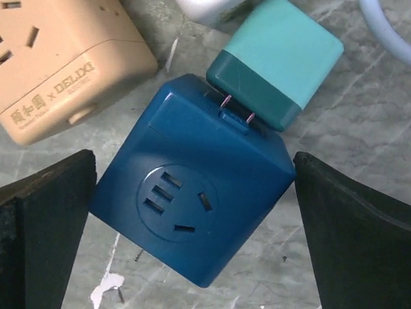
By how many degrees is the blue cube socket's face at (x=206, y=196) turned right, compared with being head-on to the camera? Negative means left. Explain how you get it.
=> Normal (right, down, forward): x=-0.08, y=0.25, z=-0.97
Result: -5
